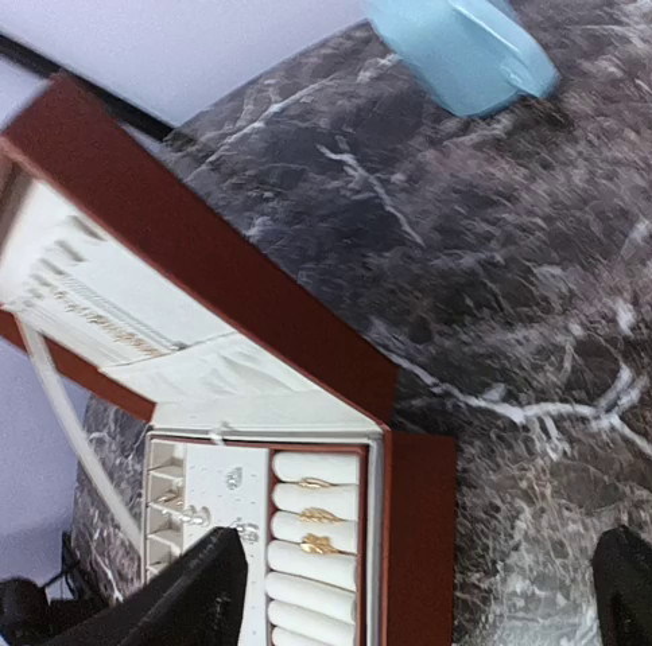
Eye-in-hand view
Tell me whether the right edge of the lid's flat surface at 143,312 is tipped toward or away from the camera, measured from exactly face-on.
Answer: Toward the camera.
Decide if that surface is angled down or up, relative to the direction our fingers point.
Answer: Down.
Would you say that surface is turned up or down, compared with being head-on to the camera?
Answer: Down.
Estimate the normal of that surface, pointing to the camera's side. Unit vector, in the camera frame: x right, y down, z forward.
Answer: (-0.27, 0.83, -0.48)
